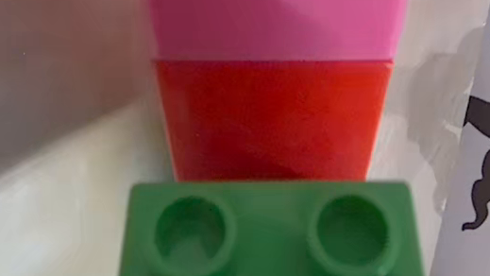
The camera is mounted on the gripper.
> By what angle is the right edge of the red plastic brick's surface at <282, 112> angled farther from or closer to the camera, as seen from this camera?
farther by 3 degrees
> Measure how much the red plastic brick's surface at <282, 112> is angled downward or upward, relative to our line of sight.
down by 52 degrees
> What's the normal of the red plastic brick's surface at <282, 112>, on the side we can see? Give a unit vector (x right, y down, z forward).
[0.00, 0.81, -0.59]
